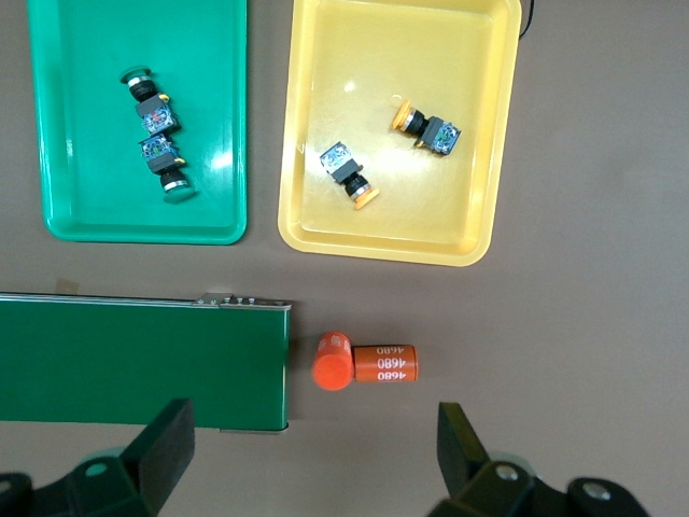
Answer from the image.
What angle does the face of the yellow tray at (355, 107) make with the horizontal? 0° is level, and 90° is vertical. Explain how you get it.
Normal (right, down, forward): [0.00, 0.13, -0.99]
Up: [0.00, 0.13, -0.99]
Result: 0 deg.
